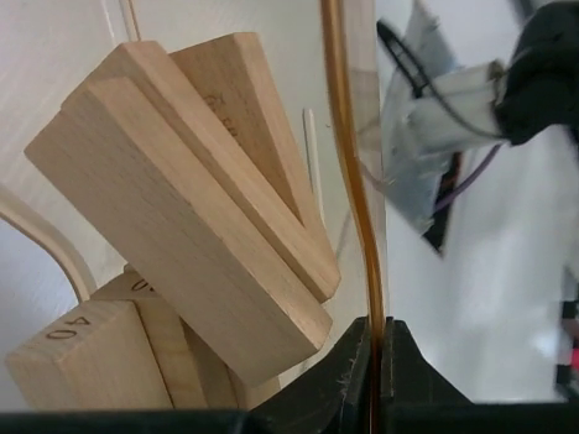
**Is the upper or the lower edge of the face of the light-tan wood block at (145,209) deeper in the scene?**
The lower edge

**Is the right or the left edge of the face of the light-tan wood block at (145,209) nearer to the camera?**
The right edge

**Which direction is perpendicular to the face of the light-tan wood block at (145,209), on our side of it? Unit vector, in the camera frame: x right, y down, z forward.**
x=-0.27, y=0.47, z=-0.84

